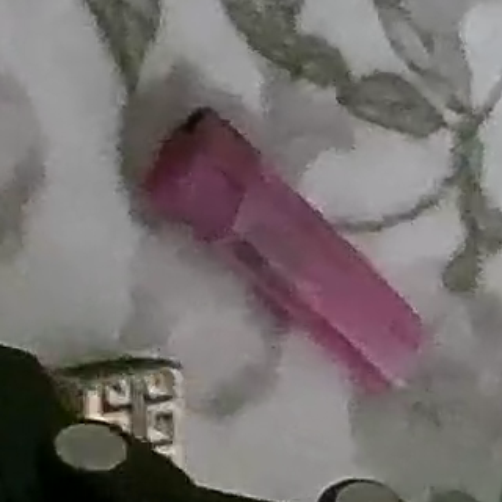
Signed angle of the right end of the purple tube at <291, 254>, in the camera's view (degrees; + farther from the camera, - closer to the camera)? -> 42
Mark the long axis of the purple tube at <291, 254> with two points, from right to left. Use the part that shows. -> <411, 371> and <166, 140>
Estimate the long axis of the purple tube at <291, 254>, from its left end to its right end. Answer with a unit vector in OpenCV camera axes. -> x=0.60, y=0.51, z=0.62
